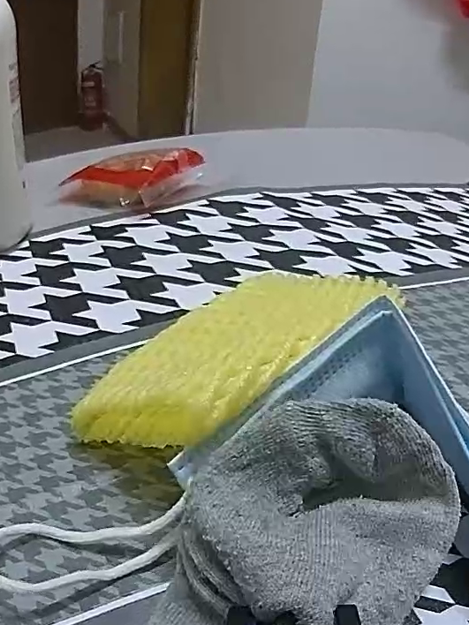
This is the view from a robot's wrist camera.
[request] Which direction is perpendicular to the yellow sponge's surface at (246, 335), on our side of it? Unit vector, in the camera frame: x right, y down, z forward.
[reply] (-0.14, -0.93, -0.34)
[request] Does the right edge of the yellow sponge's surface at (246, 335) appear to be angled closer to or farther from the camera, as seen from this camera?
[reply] closer
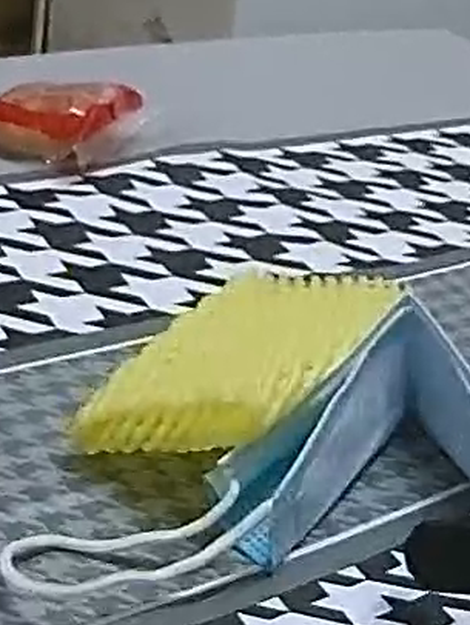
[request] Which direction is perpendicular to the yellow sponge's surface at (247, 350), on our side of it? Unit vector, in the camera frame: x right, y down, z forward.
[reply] (-0.14, -0.88, -0.45)
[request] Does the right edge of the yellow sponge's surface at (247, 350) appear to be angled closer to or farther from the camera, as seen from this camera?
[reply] closer
